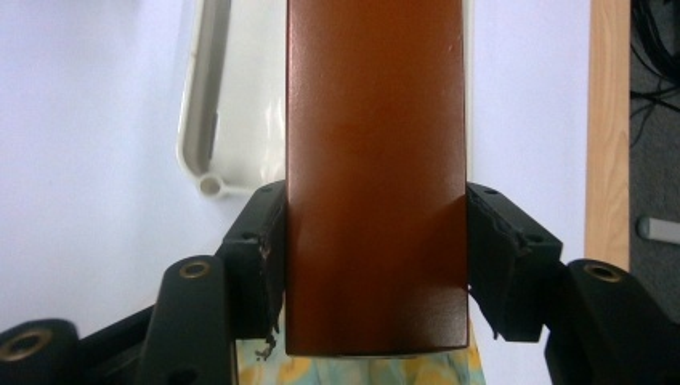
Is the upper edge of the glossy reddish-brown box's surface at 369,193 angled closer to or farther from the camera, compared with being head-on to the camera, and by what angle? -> farther by 4°
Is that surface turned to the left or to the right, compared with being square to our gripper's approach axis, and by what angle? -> 0°
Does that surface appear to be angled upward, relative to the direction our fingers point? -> yes
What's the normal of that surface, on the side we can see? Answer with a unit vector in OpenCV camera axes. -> [0.01, -0.07, -1.00]
